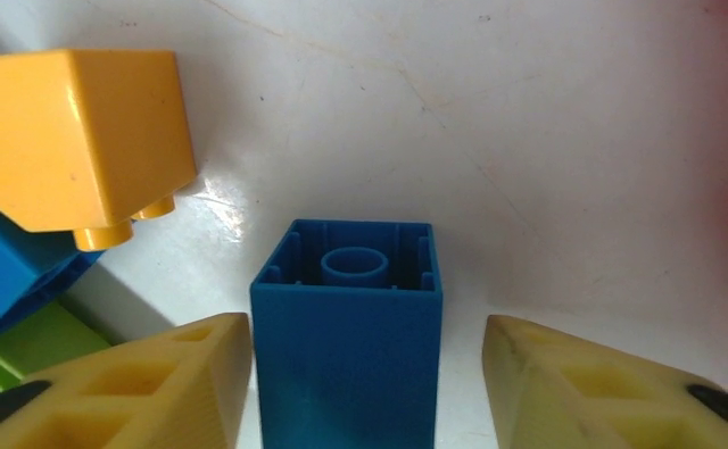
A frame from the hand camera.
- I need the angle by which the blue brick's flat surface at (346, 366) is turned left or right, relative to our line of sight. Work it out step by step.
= Normal (right, down, forward): [-0.07, 0.34, -0.94]
Result: 7 degrees left
